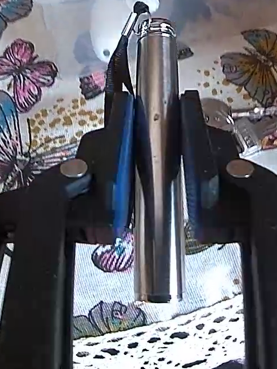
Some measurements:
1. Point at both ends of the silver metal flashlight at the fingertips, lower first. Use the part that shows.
(x=161, y=302) and (x=155, y=17)
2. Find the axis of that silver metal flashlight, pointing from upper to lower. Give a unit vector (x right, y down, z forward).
(-0.01, 0.98, -0.21)
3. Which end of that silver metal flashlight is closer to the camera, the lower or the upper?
the lower end
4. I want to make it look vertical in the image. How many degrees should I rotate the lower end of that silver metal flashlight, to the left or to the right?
turn it 1° to the left
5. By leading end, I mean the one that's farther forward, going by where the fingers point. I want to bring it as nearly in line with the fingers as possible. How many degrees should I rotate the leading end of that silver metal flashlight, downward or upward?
turn it 34° downward
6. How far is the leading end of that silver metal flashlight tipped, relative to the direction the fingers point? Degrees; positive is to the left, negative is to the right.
1
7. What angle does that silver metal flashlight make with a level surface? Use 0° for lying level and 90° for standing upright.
6°
